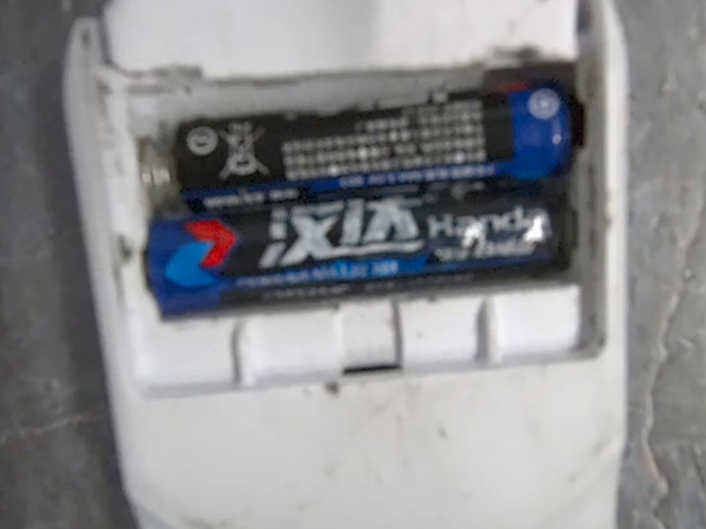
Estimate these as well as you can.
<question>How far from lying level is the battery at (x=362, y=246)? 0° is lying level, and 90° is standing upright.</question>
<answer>5 degrees.</answer>
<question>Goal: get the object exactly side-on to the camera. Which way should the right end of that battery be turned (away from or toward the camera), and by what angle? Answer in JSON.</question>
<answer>{"turn": "toward", "degrees": 1}</answer>
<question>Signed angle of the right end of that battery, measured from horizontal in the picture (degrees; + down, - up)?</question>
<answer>-8</answer>
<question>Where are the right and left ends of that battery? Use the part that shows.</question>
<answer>(x=572, y=218) and (x=147, y=274)</answer>
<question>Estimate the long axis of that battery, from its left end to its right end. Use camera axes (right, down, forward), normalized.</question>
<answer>(0.99, -0.13, 0.00)</answer>
